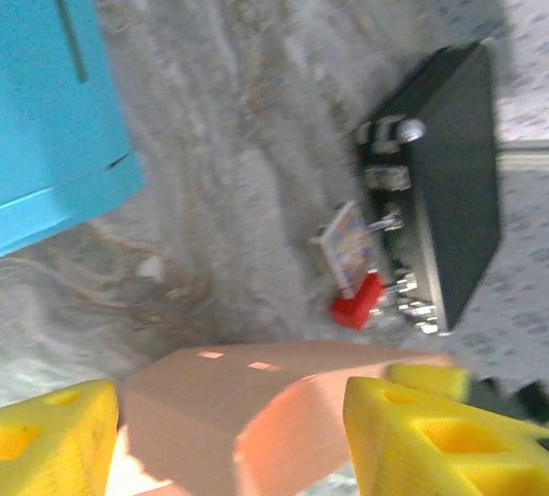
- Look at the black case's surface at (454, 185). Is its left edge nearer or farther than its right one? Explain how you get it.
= Normal (right, down, forward): (0.72, 0.17, -0.67)
Result: nearer
